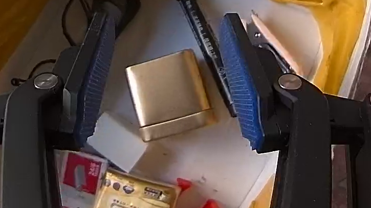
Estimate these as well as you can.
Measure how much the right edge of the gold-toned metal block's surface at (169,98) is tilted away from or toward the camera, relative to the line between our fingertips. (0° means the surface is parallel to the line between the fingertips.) 14° toward the camera.
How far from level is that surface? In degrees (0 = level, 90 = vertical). 2°.
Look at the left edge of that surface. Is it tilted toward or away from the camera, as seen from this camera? Away from the camera.
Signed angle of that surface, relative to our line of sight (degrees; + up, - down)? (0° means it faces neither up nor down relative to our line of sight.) 0
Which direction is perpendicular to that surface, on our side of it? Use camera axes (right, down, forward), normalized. x=-0.17, y=0.02, z=-0.98
